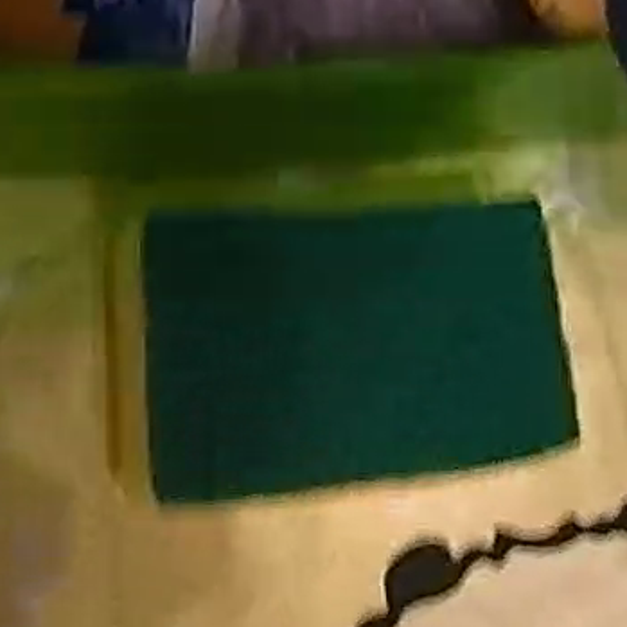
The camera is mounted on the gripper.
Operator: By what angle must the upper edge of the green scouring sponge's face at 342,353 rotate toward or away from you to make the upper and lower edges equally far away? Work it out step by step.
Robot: Normal (right, down, forward): (0.36, -0.13, -0.92)
Result: turn it toward me by 6 deg
